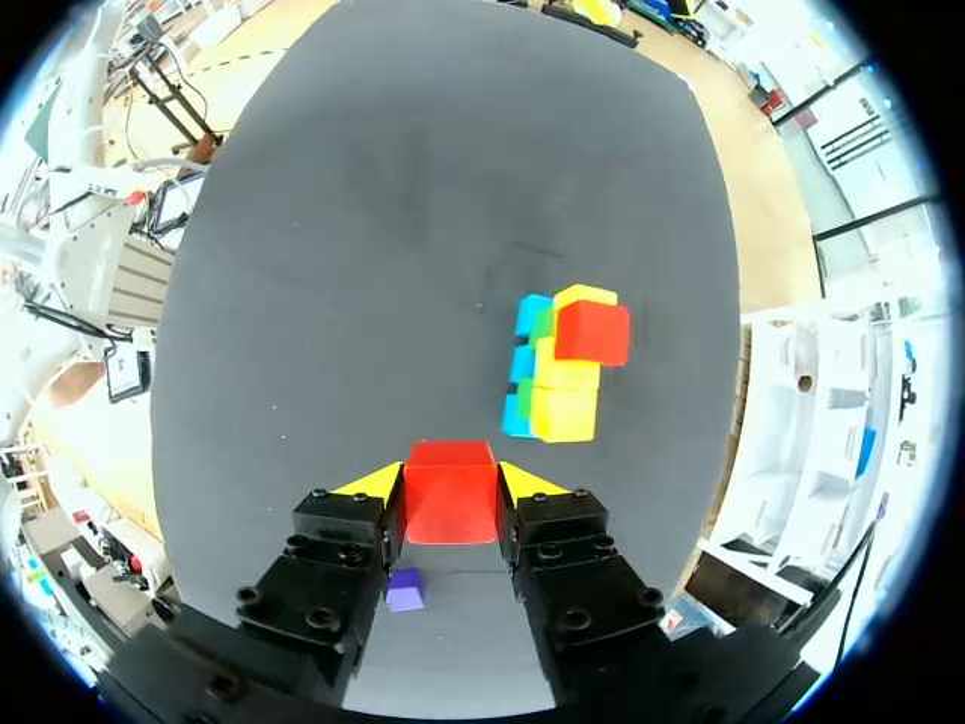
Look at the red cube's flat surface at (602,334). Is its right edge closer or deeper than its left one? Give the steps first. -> Normal (right, down, forward): (0.15, -0.01, -0.99)
Result: deeper
